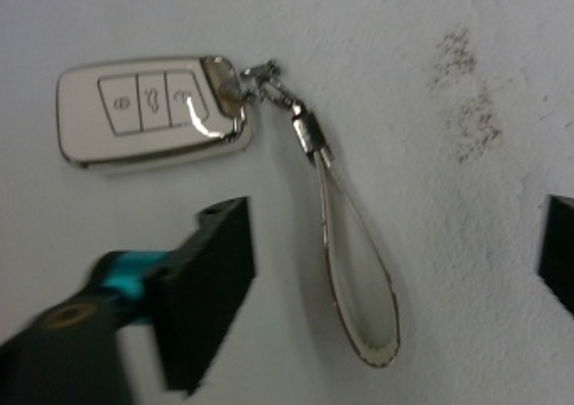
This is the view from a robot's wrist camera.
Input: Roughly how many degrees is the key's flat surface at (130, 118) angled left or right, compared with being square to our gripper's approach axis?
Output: Right by 1 degree
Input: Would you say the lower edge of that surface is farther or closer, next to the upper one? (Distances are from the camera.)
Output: Closer
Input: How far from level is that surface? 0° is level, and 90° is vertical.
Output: 4 degrees
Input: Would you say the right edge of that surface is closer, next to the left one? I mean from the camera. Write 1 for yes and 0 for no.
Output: 1
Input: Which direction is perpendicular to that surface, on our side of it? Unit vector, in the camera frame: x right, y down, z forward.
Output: [-0.17, -0.15, -0.97]
